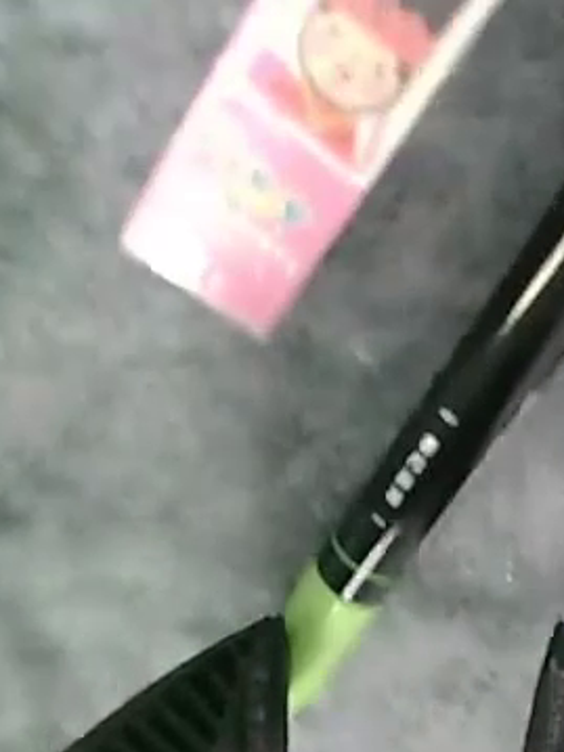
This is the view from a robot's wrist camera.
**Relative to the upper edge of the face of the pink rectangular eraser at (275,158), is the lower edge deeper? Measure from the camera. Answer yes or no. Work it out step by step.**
Normal (right, down, forward): x=-0.13, y=0.38, z=-0.92
Result: Yes

